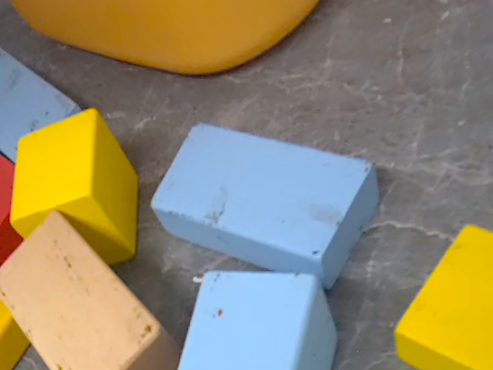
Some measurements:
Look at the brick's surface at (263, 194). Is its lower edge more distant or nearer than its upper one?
Nearer

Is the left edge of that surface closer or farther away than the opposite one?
Farther away

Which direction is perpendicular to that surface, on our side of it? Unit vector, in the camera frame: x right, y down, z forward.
[-0.31, -0.62, -0.72]

